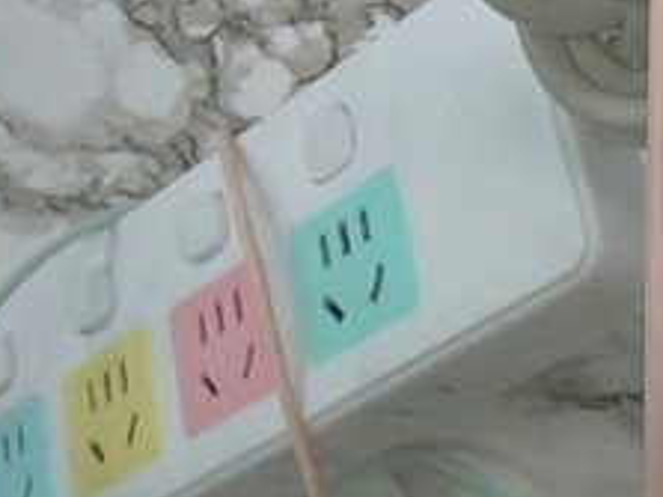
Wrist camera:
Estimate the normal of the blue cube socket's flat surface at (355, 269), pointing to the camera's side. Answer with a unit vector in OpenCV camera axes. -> x=-0.75, y=-0.17, z=-0.64
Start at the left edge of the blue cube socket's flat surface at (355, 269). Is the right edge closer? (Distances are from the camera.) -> Yep
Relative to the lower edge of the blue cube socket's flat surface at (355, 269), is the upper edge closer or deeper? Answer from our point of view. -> Deeper
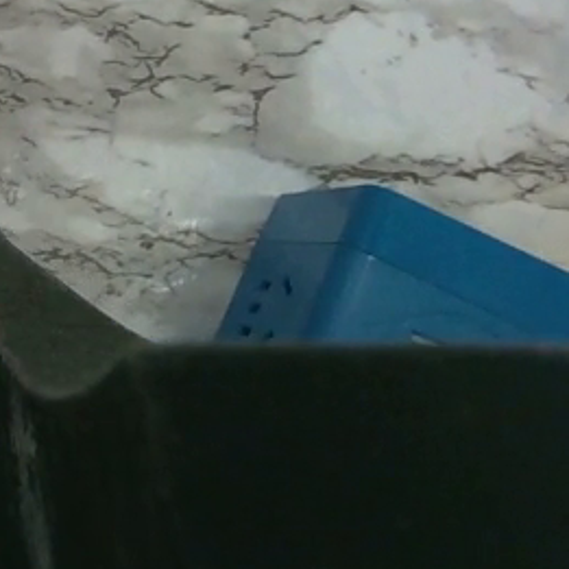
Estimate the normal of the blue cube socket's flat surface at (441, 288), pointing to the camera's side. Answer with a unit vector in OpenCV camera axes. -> x=0.36, y=-0.01, z=-0.93
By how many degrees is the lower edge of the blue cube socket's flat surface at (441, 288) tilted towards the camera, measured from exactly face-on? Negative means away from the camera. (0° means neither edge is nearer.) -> 1
